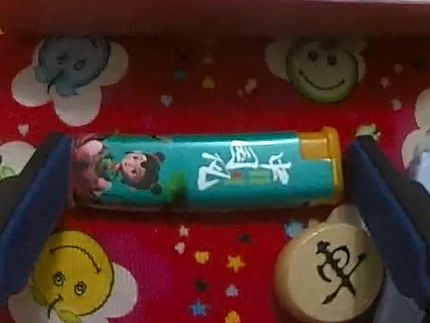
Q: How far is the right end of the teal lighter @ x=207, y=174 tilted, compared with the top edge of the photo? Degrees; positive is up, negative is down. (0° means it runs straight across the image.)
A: -1
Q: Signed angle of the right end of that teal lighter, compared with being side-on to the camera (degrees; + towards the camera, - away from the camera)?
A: 0
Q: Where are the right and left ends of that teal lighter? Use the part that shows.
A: x=341, y=170 and x=73, y=167
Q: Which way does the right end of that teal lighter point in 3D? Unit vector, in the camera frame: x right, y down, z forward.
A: [1.00, 0.01, 0.02]
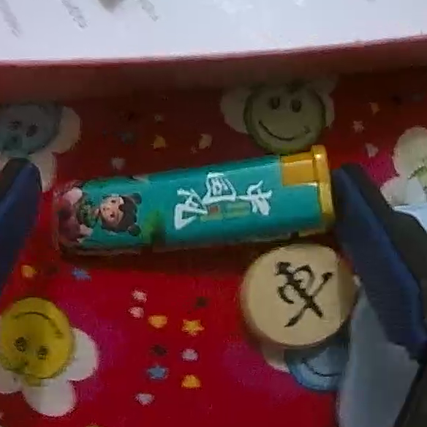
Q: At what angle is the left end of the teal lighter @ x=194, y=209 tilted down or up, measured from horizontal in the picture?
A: 7° down
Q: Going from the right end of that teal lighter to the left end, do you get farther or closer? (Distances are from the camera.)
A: Farther
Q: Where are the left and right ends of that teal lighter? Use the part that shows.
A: x=55, y=220 and x=331, y=186
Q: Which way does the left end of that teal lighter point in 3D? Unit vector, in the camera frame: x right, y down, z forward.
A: [-0.99, 0.13, 0.10]
